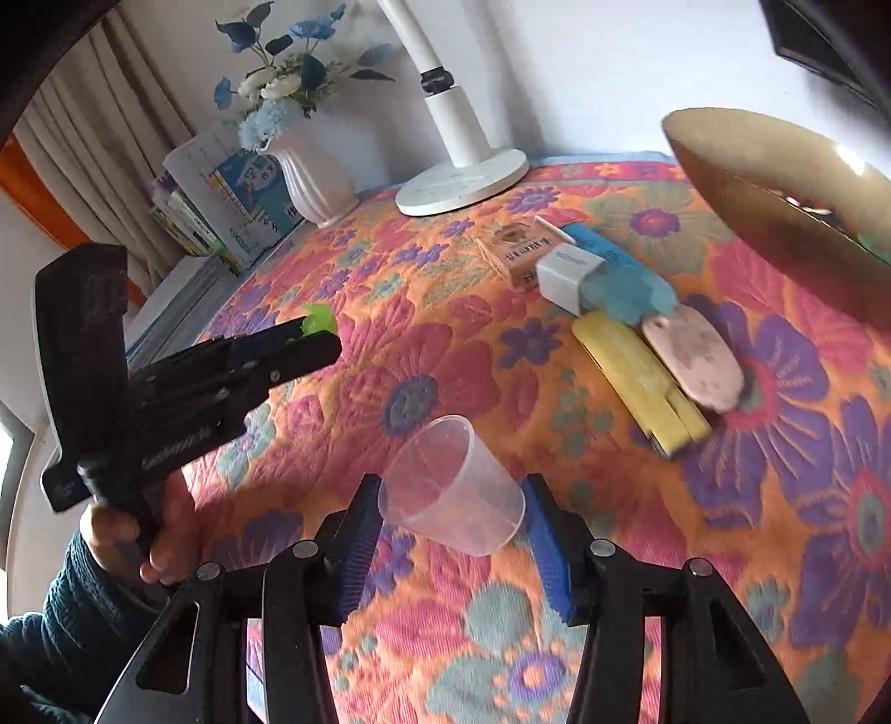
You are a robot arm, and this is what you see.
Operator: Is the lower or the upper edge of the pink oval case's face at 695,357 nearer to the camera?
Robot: Lower.
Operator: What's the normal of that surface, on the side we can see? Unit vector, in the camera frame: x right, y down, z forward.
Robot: x=-0.41, y=-0.61, z=-0.68
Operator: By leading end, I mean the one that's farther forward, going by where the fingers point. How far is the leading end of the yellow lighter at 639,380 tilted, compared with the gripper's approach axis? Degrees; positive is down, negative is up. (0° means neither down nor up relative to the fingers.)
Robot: -33
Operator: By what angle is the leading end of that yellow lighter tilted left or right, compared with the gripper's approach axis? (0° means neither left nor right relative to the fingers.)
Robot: Left by 15 degrees.
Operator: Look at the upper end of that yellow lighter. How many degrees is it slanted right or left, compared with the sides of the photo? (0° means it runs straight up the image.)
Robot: Left by 36 degrees.
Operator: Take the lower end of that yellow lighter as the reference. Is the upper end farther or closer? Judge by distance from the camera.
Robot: Farther.
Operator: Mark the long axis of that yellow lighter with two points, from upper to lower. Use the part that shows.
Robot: 585,311 and 688,452
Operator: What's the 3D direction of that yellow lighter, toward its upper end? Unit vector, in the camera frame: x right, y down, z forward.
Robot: x=-0.21, y=-0.65, z=0.73
